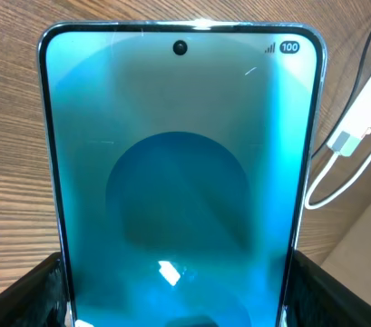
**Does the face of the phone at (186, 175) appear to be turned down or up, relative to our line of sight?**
down

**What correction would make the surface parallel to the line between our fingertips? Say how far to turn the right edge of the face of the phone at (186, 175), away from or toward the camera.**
0 deg

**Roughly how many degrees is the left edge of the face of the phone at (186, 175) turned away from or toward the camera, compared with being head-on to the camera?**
toward the camera by 2 deg

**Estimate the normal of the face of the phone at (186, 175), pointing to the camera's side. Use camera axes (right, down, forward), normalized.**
[0.03, 0.30, -0.95]

